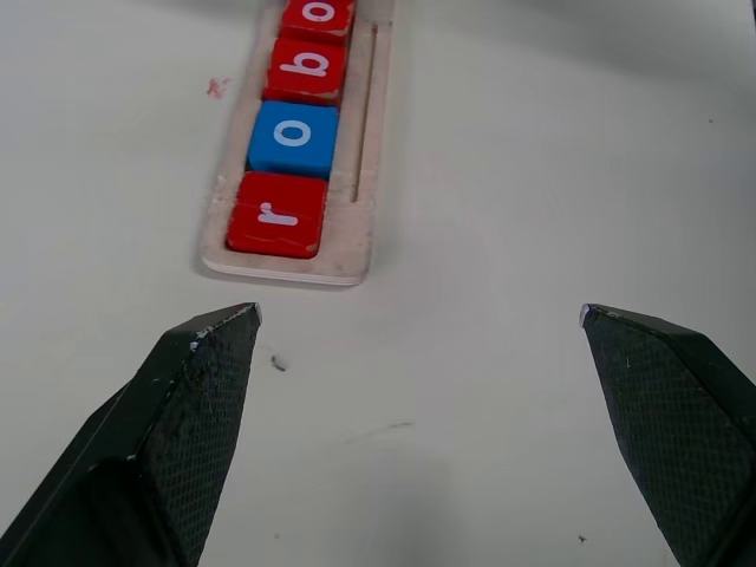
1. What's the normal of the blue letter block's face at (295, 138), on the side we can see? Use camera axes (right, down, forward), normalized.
(0.11, -0.41, -0.91)
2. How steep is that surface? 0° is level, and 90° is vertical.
1 degree
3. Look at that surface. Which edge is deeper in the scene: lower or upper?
The upper edge
